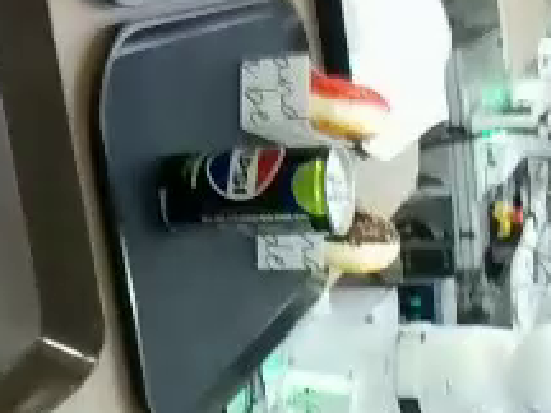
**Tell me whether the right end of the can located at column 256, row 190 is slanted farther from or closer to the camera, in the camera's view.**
closer

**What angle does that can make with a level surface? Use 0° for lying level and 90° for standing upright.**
88°

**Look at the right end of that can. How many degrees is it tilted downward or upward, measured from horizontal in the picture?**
1° up

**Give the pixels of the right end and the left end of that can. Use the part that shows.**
column 353, row 187 and column 159, row 192

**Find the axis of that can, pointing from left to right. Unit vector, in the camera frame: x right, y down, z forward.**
[0.90, -0.01, -0.43]

